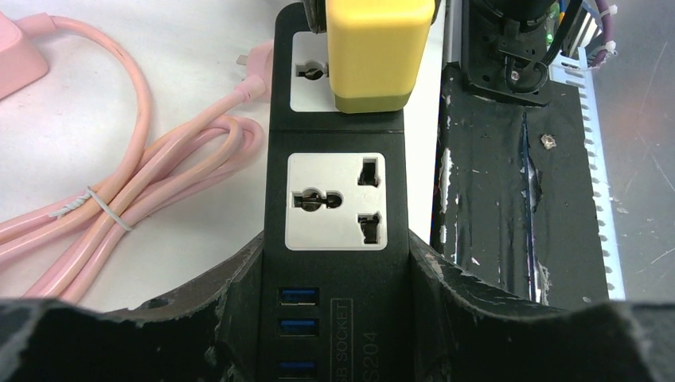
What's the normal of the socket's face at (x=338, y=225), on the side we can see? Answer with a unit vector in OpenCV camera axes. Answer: x=-0.03, y=-0.24, z=-0.97
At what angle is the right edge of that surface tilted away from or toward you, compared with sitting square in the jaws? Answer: toward me by 1°
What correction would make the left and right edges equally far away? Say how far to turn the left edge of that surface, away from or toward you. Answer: turn it toward me by 1°
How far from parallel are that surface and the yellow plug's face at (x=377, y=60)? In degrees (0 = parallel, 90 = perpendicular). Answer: 83°
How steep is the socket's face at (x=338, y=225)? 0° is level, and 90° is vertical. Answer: 13°
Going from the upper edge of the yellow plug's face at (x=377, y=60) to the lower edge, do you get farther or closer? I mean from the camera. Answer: farther
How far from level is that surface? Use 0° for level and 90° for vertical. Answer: 89°
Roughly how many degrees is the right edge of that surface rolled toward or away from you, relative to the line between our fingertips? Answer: away from me by 1°
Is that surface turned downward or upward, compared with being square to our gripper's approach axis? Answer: downward
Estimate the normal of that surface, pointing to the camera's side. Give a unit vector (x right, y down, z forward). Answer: x=0.02, y=0.94, z=-0.35
